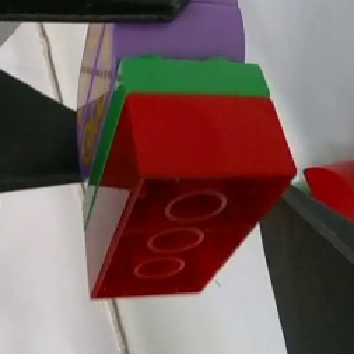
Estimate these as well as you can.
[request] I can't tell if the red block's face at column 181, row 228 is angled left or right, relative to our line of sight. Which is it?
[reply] right
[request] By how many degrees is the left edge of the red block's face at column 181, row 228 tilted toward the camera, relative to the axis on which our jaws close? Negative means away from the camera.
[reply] 6
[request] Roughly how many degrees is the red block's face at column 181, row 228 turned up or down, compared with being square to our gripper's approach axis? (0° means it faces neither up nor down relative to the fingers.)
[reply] down by 2°
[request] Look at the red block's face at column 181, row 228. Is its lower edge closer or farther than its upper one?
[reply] farther
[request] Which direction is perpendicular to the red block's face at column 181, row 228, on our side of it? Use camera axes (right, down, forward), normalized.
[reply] [0.15, 0.84, -0.53]
